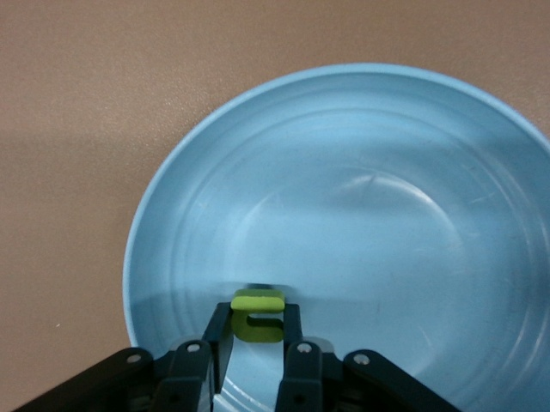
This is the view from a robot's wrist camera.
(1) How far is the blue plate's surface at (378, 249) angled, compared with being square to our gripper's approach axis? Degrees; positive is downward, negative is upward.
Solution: 5
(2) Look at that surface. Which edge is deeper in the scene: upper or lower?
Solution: the lower edge
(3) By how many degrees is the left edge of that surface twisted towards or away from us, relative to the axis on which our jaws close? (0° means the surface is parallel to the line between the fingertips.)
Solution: 5 deg away from us
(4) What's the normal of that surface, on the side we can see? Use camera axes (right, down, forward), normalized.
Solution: x=-0.09, y=0.17, z=-0.98
